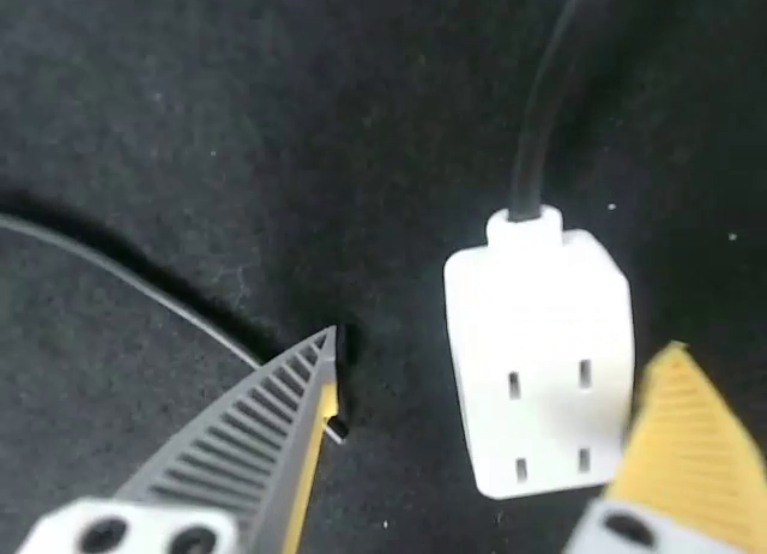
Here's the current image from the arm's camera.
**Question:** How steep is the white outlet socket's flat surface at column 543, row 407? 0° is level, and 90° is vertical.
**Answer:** 4°

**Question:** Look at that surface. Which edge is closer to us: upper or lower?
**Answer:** the upper edge

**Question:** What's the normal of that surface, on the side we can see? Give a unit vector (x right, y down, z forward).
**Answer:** [0.01, 0.48, -0.88]

